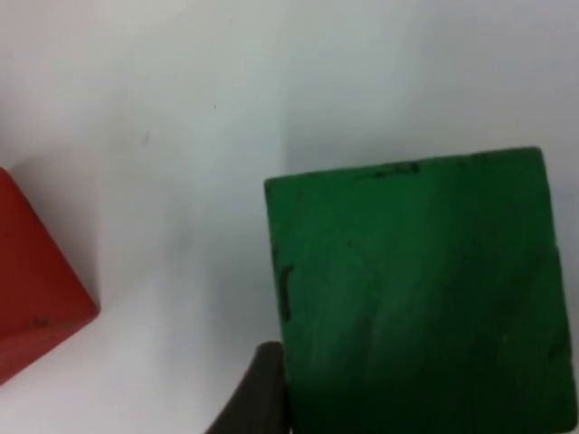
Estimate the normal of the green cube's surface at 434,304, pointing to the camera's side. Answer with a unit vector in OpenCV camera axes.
(-0.08, -0.09, -0.99)
